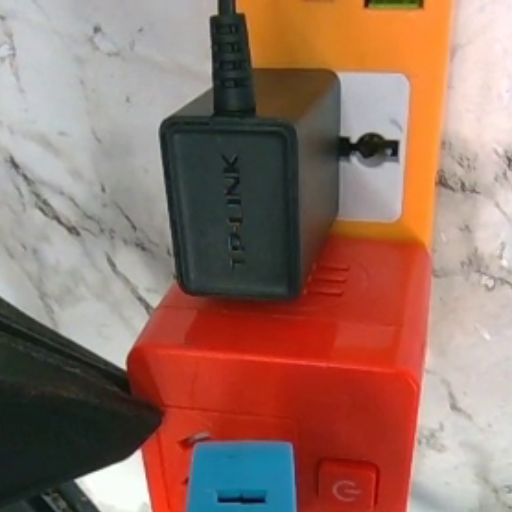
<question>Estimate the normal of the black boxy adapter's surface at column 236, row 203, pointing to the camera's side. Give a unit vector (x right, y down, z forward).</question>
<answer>x=-0.23, y=0.38, z=-0.90</answer>
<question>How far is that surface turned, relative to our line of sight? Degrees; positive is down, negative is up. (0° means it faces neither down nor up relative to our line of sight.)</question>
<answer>19</answer>
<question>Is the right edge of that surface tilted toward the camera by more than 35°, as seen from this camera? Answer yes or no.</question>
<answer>No.</answer>
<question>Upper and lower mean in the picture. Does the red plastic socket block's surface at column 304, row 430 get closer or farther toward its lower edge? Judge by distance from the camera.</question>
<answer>Farther.</answer>
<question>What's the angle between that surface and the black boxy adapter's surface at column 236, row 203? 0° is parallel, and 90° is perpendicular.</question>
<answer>2°.</answer>
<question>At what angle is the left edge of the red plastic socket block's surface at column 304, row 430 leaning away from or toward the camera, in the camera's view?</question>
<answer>Away by 13°.</answer>
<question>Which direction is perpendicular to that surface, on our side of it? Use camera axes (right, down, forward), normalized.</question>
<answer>x=-0.23, y=0.41, z=-0.88</answer>
